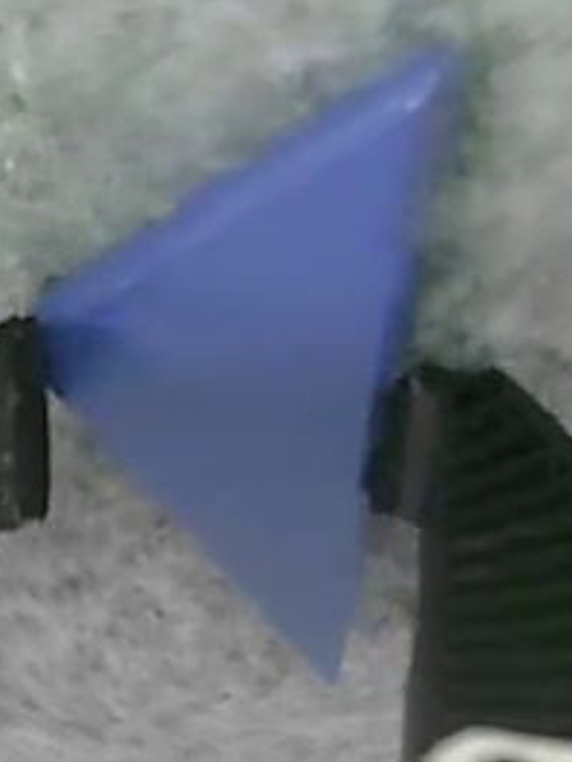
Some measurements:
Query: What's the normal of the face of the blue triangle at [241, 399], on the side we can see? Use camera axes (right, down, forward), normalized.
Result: x=-0.15, y=0.62, z=-0.77
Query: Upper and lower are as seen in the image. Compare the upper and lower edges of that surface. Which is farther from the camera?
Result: lower
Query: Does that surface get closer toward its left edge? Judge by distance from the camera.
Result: no
